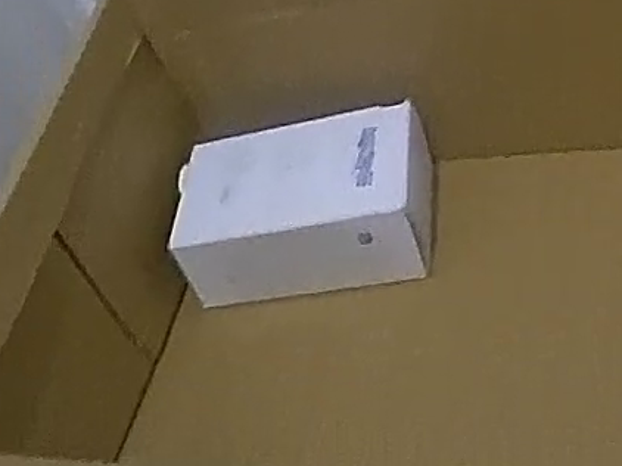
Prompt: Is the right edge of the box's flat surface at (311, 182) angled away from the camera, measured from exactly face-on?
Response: No.

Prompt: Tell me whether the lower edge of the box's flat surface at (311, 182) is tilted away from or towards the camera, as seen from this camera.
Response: Towards.

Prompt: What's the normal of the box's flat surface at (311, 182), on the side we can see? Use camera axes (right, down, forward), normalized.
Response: (-0.32, -0.66, -0.68)

